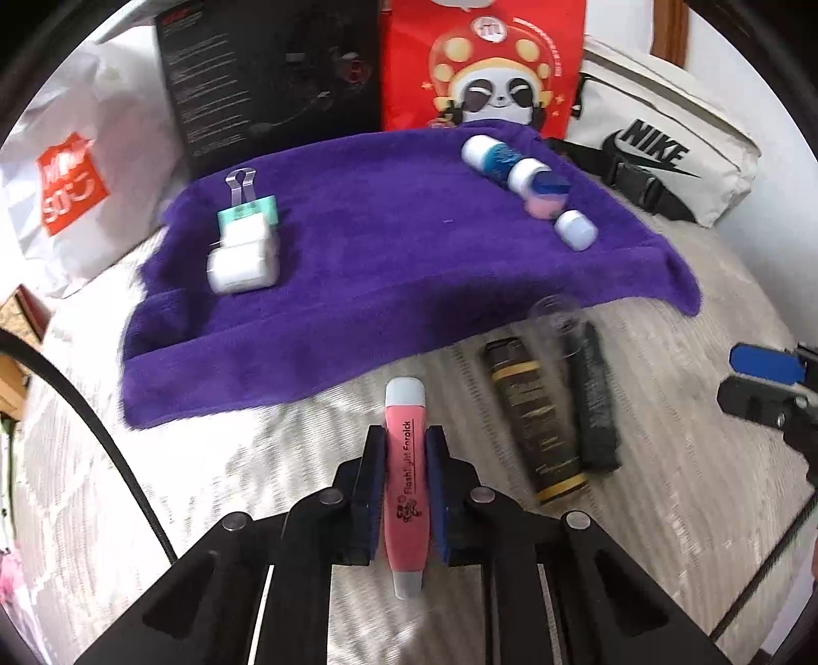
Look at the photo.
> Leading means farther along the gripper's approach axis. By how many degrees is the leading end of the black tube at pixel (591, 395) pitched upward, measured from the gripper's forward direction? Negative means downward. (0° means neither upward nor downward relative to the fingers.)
42
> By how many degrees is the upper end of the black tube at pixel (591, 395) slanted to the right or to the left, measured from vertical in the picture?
8° to the left.
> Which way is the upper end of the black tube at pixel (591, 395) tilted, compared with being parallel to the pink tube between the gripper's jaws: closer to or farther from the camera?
Farther from the camera.
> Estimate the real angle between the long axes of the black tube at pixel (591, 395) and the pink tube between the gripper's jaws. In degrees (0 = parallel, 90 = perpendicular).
10°.
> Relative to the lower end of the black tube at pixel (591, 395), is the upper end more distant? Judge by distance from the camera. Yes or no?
Yes.
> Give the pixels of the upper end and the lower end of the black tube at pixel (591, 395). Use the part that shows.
(576, 316) and (599, 474)
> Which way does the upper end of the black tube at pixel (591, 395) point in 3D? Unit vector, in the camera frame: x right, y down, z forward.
(0.13, -0.79, 0.60)
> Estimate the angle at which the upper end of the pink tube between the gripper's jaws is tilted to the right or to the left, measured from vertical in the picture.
1° to the left.
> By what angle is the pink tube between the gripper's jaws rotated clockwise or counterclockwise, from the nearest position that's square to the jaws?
1° counterclockwise.
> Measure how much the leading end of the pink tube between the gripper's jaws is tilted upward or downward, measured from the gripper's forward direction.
46° upward.
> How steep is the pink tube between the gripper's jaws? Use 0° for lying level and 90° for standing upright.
2°.
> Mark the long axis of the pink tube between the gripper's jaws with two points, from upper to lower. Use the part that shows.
(404, 377) and (407, 599)
